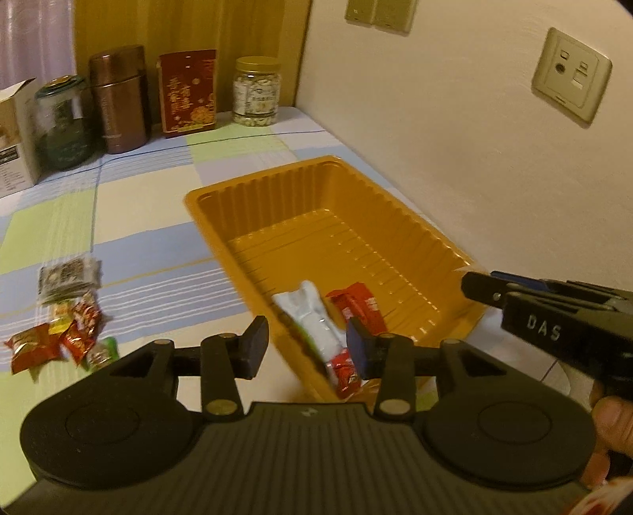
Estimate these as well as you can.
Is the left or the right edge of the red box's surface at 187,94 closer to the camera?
the left edge

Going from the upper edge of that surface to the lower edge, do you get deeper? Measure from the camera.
yes

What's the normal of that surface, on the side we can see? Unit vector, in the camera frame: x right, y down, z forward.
[0.52, 0.68, -0.52]

